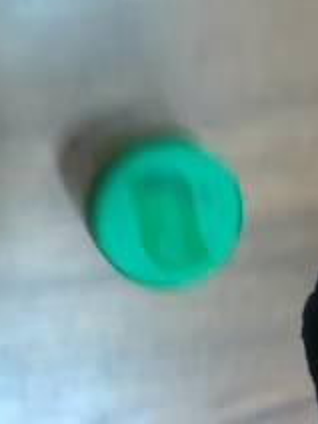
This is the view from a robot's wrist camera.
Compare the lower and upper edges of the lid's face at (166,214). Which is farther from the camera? the lower edge
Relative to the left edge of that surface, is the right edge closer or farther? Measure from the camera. farther
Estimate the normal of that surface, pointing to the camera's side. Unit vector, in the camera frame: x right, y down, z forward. [0.30, 0.33, -0.89]
